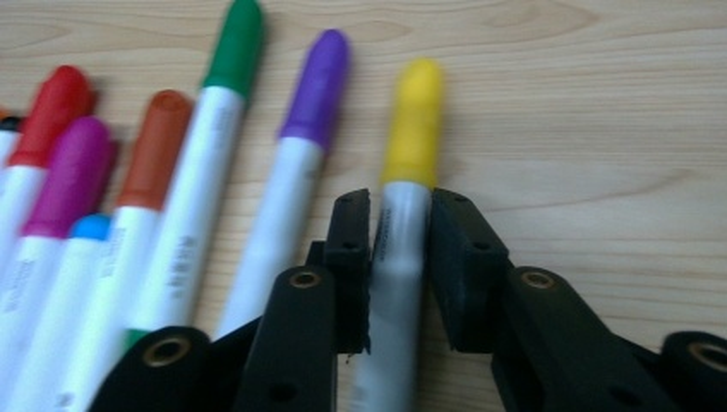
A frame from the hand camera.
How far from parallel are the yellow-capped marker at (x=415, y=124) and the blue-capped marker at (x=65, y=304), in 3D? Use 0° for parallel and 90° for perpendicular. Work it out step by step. Ends: lower (x=407, y=185); upper (x=424, y=58)
Axis, upper to lower (right, down, forward): [-0.16, 0.93, -0.33]
Other ends: upper (x=93, y=214); lower (x=29, y=410)
Other axis, lower to upper: [0.03, -0.93, 0.37]
Result: 8 deg
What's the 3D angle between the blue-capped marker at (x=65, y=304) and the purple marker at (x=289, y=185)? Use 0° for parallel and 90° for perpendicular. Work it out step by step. Ends: upper (x=93, y=214); lower (x=29, y=410)
Axis, lower to upper (right, down, forward): [0.03, -0.93, 0.37]
Other ends: upper (x=340, y=31); lower (x=238, y=340)
Other axis, lower to upper: [0.25, -0.93, 0.27]
Result: 14 deg
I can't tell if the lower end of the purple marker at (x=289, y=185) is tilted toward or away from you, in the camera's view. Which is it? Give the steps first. Ends: lower (x=238, y=340); upper (x=340, y=31)
Axis, upper to lower (right, down, forward): [-0.25, 0.93, -0.27]
Result: Toward
